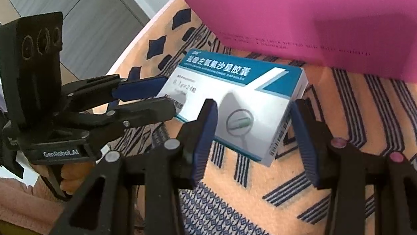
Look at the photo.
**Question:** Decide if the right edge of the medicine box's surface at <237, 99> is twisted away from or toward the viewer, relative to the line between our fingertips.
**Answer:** toward

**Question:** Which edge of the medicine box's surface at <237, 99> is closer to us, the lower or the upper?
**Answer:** lower

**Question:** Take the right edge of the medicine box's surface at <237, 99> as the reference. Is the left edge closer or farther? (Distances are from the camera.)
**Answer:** farther

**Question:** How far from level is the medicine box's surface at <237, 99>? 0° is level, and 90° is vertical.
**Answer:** 6°

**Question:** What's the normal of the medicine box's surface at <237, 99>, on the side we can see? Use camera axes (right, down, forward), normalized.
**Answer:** x=-0.56, y=-0.33, z=-0.76

